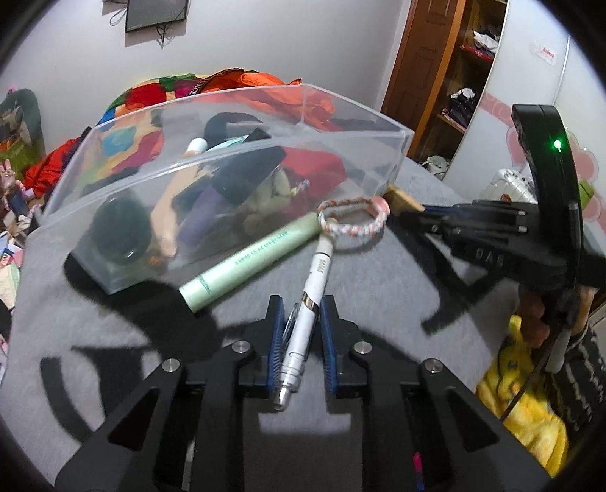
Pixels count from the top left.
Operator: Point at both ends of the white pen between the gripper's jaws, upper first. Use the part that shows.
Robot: (326, 233) and (280, 410)
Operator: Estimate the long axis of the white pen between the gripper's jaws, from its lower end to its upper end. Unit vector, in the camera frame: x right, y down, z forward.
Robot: [0.24, -0.75, 0.62]
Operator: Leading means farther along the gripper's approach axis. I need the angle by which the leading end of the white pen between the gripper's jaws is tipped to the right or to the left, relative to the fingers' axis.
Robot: 17 degrees right.
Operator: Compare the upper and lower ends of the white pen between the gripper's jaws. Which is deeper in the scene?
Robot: Upper.
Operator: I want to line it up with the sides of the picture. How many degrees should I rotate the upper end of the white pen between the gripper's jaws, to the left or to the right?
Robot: Turn it 15 degrees left.
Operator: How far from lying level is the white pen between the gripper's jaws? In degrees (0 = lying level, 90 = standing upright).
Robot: 5 degrees.
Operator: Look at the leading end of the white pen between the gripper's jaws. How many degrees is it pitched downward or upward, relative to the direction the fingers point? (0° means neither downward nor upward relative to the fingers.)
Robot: 35 degrees up.
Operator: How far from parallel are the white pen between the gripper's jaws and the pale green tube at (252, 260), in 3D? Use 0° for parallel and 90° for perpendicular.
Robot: 32 degrees.
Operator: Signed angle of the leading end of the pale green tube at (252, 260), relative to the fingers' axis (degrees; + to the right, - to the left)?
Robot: 48
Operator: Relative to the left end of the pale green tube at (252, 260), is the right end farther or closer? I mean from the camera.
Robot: Farther.
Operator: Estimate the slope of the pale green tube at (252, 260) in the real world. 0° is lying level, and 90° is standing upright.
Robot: 0 degrees.
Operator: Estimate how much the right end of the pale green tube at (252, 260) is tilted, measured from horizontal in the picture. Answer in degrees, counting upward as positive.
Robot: 31
